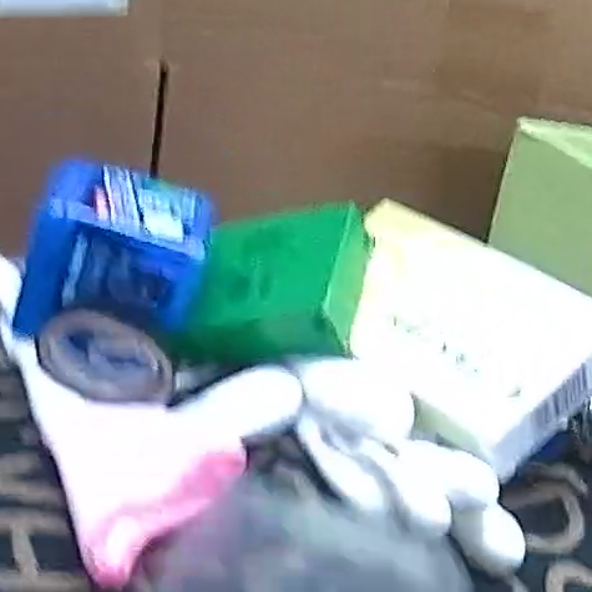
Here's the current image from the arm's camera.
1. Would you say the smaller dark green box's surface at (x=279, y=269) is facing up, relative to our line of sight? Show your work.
Normal (right, down, forward): x=-0.36, y=-0.73, z=-0.58
Result: yep
